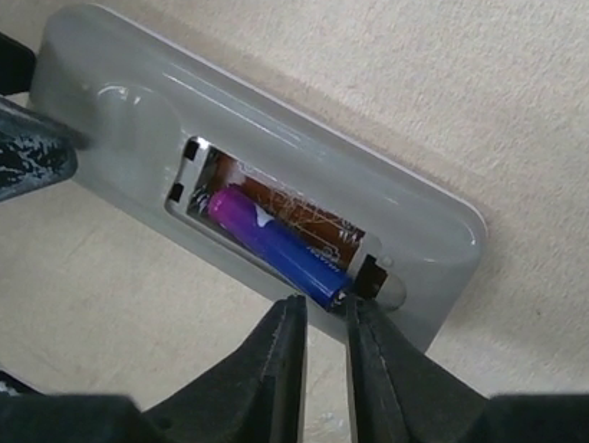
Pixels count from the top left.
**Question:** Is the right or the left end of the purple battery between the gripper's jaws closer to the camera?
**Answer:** The right end.

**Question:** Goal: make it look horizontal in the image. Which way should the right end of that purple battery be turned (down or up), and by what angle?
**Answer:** Turn it 39 degrees up.

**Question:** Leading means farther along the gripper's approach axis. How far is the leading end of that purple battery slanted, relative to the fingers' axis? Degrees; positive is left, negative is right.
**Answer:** 52

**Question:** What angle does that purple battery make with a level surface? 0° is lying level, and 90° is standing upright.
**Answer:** 8 degrees.

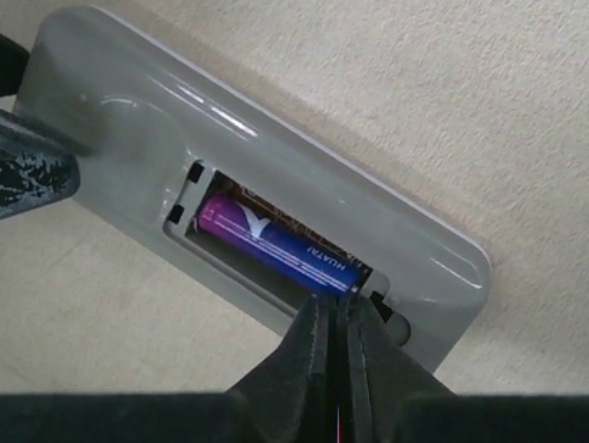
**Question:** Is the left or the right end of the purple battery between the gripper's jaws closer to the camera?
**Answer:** The right end.

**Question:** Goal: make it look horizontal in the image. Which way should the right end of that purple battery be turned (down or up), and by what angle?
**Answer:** Turn it 28 degrees up.

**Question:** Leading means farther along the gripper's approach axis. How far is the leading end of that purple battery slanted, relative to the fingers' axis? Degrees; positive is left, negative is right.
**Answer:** 66

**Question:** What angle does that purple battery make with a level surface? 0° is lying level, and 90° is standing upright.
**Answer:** 1 degree.

